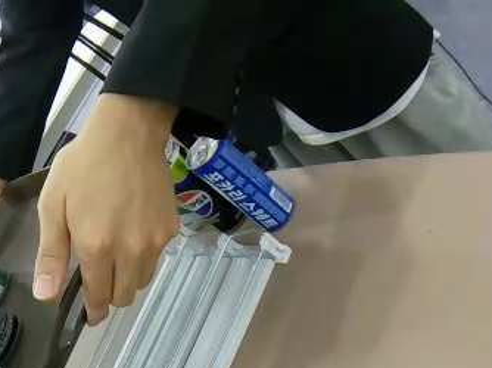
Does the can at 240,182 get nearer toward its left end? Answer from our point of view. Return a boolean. True
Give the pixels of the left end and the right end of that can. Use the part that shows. 193,143 and 286,222
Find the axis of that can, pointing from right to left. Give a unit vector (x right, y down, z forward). [-0.65, -0.56, -0.51]
